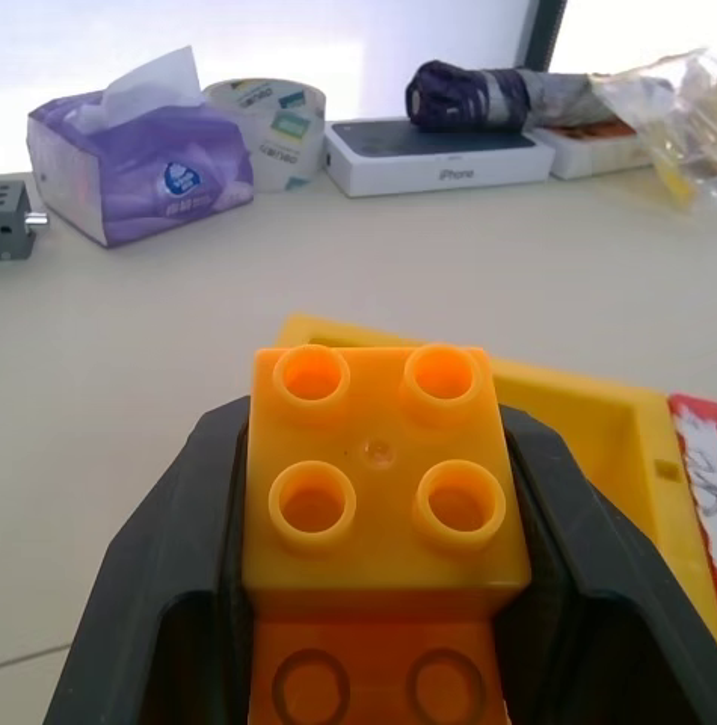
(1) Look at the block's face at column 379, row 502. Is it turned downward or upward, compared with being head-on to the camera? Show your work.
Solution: Normal (right, down, forward): (0.04, -0.55, -0.83)
Result: Up.
